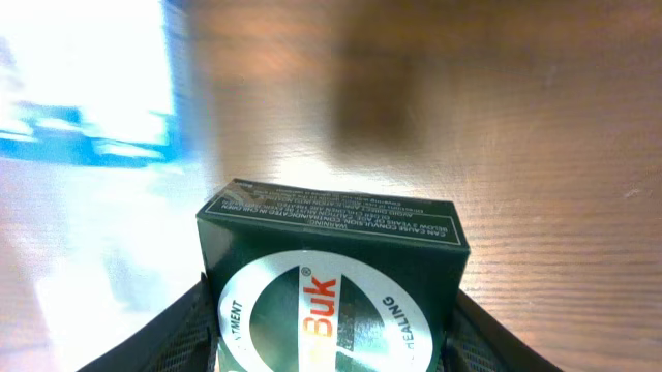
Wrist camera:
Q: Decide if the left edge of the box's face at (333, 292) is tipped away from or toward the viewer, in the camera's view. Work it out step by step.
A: Normal (right, down, forward): (-0.14, 0.36, -0.92)
Result: away
